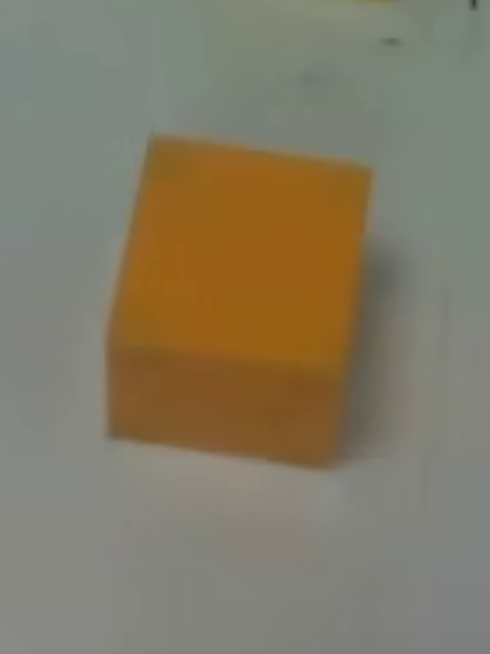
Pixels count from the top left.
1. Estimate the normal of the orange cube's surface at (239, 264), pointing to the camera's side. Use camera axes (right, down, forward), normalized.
x=0.02, y=-0.41, z=-0.91
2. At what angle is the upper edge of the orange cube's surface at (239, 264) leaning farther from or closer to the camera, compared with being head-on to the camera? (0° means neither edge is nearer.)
26° farther
